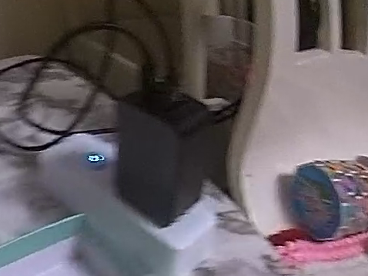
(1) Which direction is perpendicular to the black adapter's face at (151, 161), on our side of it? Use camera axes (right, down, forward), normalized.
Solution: [-0.50, 0.37, -0.78]
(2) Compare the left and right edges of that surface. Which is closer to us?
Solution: right
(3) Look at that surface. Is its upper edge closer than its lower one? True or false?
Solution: true
